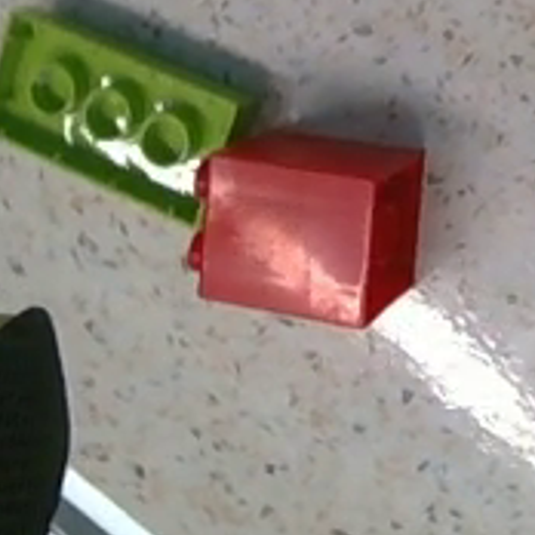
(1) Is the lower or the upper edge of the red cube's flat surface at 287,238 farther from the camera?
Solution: lower
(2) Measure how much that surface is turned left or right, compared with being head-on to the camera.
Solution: 25° left
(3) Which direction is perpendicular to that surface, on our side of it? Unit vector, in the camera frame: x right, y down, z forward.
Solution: [-0.43, 0.23, -0.88]
